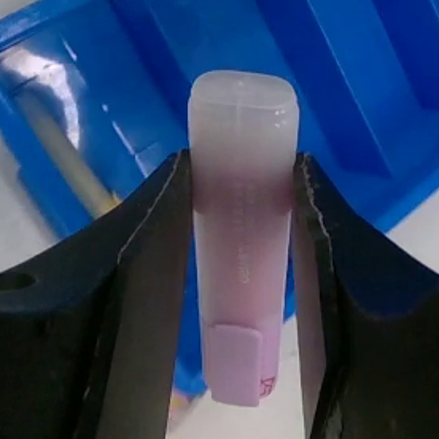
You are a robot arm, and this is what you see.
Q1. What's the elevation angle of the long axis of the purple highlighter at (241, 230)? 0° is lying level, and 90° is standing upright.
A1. 27 degrees

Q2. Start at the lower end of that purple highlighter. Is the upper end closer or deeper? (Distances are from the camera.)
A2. closer

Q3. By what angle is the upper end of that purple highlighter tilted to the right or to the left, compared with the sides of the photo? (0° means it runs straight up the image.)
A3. 0 degrees

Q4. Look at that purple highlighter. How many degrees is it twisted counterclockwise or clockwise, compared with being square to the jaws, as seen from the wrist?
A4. CW by 1 degree

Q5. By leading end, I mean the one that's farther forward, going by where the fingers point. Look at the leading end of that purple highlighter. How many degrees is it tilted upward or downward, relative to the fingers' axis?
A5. up by 70 degrees

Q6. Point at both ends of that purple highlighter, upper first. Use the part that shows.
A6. (241, 71) and (242, 405)

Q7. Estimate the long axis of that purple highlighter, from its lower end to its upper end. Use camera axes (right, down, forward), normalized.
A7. (-0.03, -0.75, -0.67)

